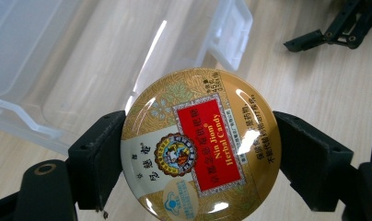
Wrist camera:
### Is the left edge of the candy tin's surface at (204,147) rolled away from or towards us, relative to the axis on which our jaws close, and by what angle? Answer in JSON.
{"direction": "none", "degrees": 0}

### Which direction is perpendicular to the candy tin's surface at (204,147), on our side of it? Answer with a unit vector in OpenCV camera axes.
(0.03, -0.05, -1.00)

